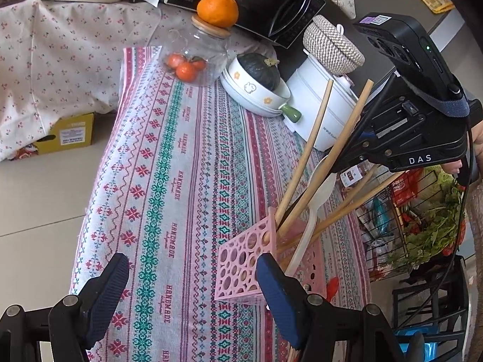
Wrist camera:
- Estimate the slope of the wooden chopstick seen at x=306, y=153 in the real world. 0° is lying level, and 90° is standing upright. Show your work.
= Ends: upper x=331, y=79; lower x=273, y=225
Axis, lower to upper (right, down, forward): [0.34, -0.88, -0.32]
Up: [0.57, -0.49, -0.66]
Result: 57 degrees
